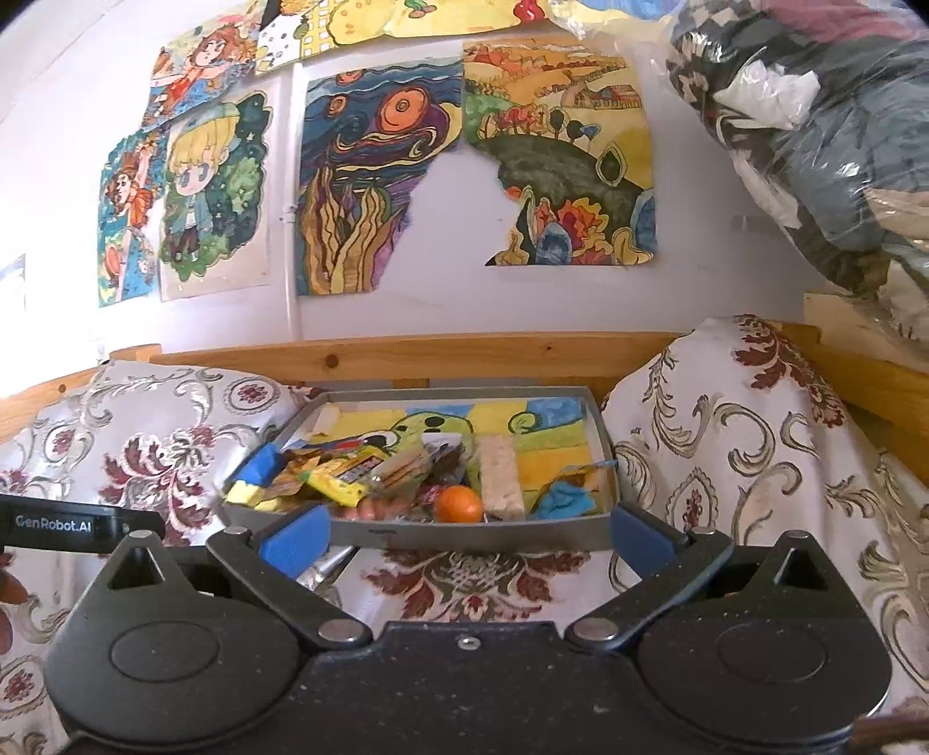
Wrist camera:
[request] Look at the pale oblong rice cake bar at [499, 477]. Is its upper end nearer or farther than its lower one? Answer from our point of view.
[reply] Farther
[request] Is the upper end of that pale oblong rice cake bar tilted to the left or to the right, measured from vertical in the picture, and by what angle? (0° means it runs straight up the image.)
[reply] 7° left
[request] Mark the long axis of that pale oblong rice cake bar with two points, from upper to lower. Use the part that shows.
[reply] [493, 432] and [505, 522]
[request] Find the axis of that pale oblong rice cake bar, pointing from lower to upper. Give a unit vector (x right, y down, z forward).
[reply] [0.00, -0.33, 0.94]
